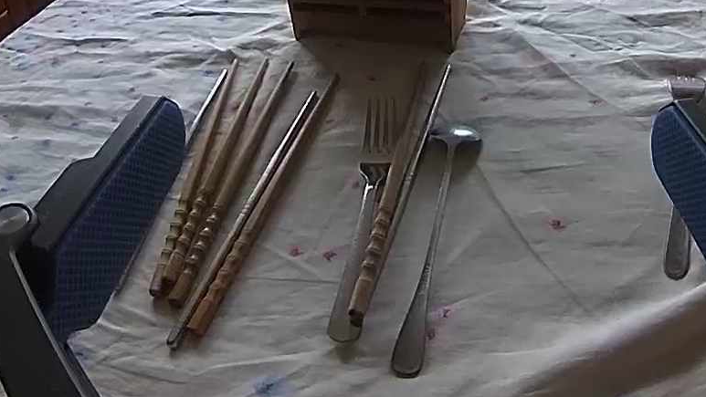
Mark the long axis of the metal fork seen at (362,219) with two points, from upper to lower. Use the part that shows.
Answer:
(389,96) and (336,341)
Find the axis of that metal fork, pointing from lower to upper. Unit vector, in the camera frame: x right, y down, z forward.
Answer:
x=0.17, y=-0.69, z=0.70
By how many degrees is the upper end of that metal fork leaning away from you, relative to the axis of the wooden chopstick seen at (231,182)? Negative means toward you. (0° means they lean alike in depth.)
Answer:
2
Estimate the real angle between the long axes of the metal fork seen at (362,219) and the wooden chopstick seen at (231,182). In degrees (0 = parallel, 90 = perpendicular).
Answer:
2 degrees
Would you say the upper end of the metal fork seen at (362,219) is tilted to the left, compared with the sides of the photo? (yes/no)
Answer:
No
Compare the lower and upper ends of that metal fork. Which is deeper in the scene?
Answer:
The upper end
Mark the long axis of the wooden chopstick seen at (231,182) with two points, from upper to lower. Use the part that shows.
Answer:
(291,61) and (173,303)
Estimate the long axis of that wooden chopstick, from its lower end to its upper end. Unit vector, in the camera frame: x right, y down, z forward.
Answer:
x=0.17, y=-0.71, z=0.68
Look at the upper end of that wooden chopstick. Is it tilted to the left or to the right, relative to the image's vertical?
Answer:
To the right
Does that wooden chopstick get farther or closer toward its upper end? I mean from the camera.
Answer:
Farther
